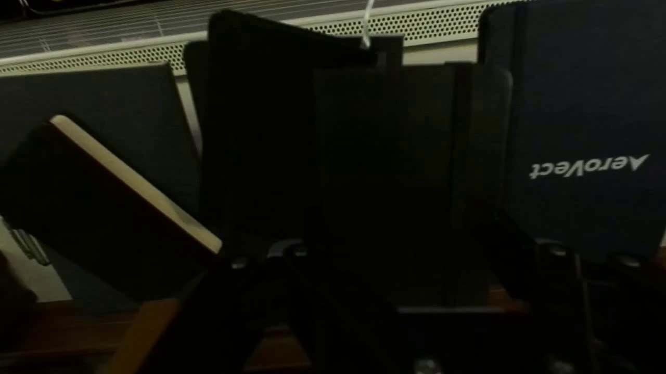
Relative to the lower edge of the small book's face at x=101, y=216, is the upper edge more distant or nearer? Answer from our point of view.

nearer

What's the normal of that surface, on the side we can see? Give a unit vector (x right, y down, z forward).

[0.02, 0.51, -0.86]

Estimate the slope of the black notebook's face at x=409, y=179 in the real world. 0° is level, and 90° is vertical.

10 degrees

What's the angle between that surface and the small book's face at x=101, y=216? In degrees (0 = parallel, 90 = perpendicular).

9 degrees

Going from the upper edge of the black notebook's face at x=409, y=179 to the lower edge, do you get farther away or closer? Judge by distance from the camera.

farther away

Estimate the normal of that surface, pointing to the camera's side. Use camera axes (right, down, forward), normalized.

[-0.06, 0.38, -0.92]

